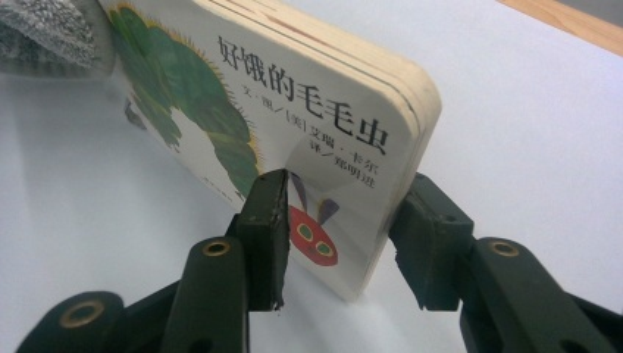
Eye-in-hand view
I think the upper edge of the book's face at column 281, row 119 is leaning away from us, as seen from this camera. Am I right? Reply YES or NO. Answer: NO
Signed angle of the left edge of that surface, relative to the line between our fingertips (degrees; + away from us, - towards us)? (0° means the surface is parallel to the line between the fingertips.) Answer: 40
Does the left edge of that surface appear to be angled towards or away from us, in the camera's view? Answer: Away from us
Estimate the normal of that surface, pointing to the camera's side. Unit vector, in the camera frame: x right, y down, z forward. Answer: [-0.64, 0.55, -0.53]
